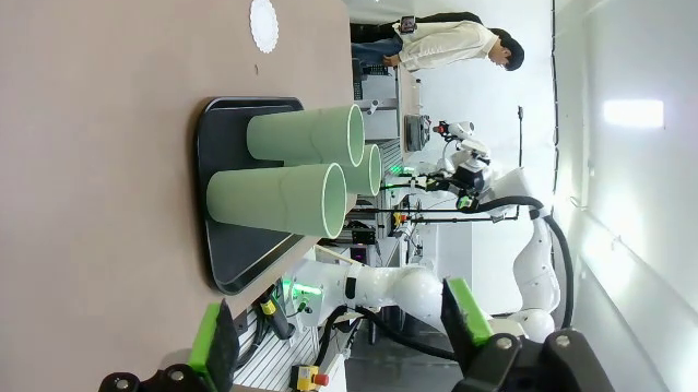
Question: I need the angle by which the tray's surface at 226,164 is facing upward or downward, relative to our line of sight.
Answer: downward by 4 degrees

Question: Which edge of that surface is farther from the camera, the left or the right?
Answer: the right edge

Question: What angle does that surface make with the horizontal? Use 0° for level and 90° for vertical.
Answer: 1 degree

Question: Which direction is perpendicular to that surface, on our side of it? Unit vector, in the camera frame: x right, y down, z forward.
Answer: x=0.97, y=0.05, z=-0.24

